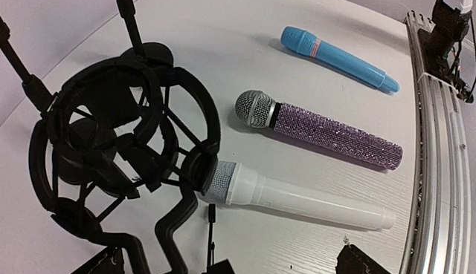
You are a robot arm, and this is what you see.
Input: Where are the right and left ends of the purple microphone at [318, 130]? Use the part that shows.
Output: [401, 160] and [235, 103]
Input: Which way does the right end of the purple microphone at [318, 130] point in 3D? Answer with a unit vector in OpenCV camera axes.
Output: (0.94, 0.31, -0.10)
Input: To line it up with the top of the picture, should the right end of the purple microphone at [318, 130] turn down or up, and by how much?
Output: turn it 19 deg up
